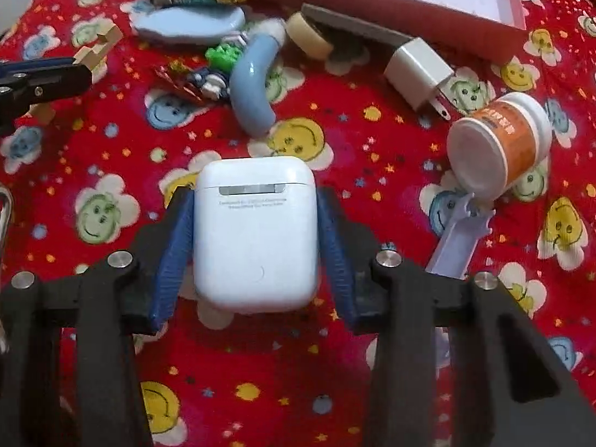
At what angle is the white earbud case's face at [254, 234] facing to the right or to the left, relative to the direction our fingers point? to the left by 5°
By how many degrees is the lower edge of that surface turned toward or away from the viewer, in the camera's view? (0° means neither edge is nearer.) toward the viewer by 8°
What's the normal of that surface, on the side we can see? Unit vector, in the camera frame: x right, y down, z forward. x=0.06, y=-0.16, z=-0.98
